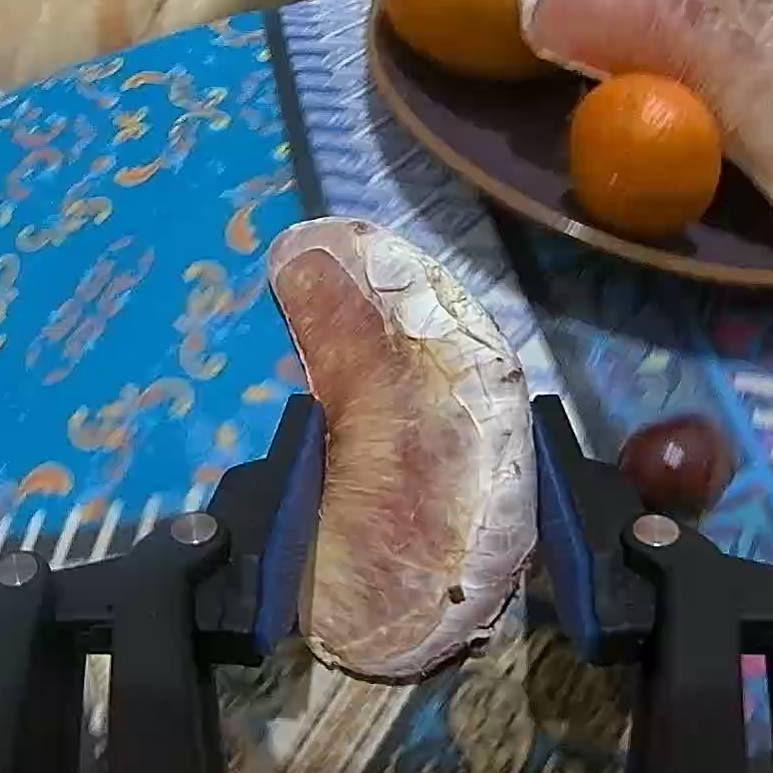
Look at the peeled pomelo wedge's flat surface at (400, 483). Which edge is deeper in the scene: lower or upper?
the upper edge
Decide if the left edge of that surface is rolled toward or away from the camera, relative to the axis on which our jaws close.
away from the camera
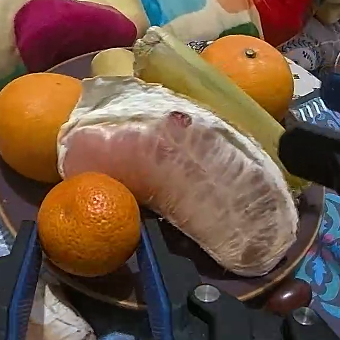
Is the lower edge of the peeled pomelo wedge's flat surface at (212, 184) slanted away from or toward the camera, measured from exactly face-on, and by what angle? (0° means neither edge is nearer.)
away from the camera by 6°
